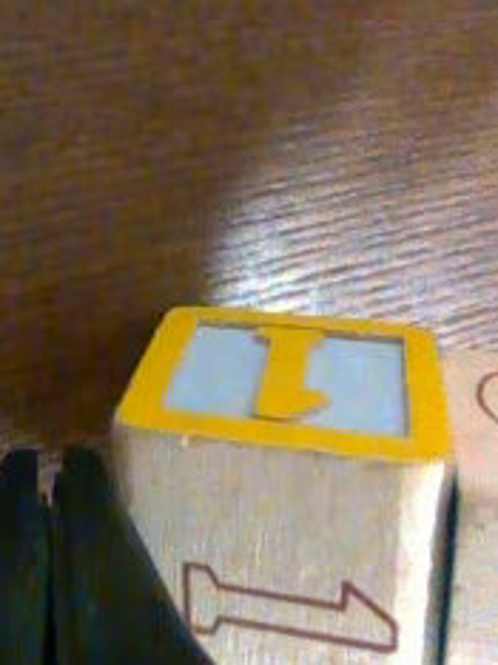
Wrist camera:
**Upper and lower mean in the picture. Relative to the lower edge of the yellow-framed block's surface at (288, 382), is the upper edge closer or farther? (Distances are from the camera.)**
Farther.

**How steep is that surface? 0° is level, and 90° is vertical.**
87 degrees.

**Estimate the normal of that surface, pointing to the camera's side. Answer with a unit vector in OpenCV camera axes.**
[0.04, -0.90, -0.43]

